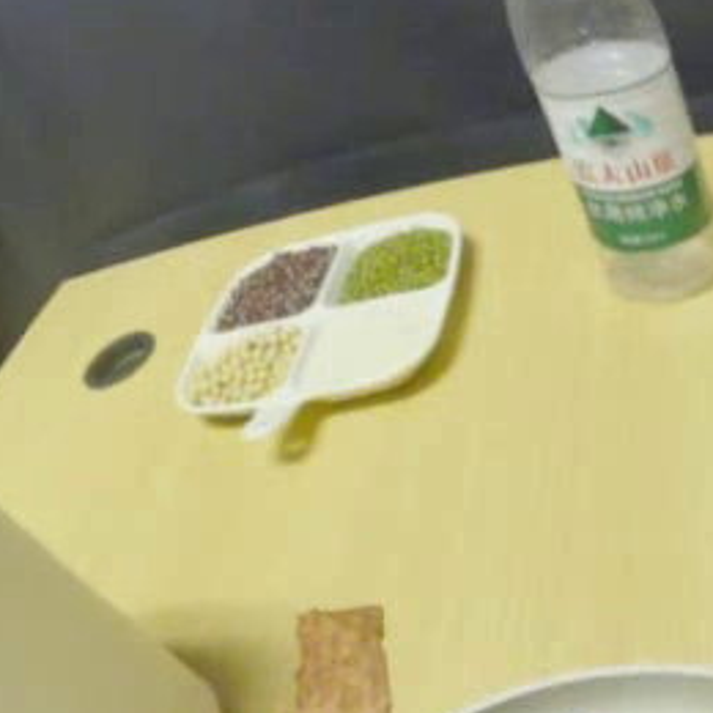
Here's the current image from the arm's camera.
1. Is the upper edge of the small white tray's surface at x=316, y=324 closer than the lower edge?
no
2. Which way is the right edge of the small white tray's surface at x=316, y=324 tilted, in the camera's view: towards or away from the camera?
towards the camera
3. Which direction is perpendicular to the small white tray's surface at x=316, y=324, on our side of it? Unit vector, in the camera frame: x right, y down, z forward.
x=-0.39, y=-0.73, z=-0.56
